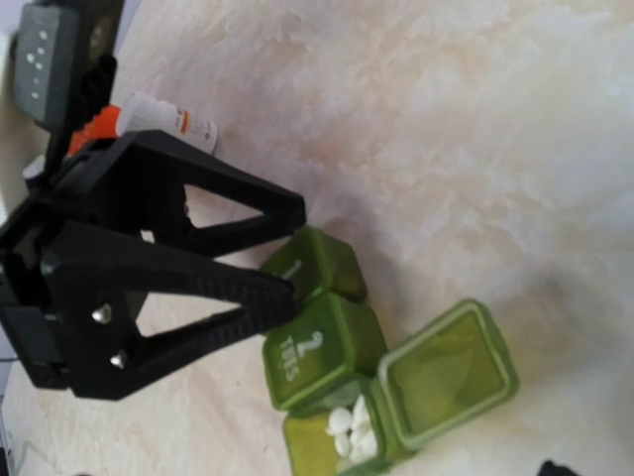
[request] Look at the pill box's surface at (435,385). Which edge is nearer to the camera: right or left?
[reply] The right edge.
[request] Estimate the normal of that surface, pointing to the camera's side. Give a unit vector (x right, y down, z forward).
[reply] (-0.75, -0.26, -0.61)
